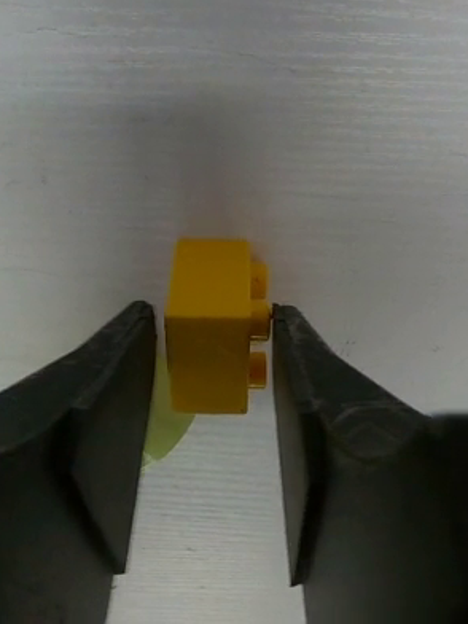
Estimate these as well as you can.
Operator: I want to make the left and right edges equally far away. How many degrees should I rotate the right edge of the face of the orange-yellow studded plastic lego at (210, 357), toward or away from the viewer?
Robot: Turn it away from the viewer by 2 deg.
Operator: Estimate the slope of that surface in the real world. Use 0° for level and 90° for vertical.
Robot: 1 deg.
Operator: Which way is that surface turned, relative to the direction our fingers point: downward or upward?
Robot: Upward.
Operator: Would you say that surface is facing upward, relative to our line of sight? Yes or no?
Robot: No.
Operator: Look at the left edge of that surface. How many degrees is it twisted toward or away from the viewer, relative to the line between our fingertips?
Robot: Toward the viewer by 1 deg.
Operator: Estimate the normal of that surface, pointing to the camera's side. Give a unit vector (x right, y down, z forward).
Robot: [0.00, 0.63, -0.78]
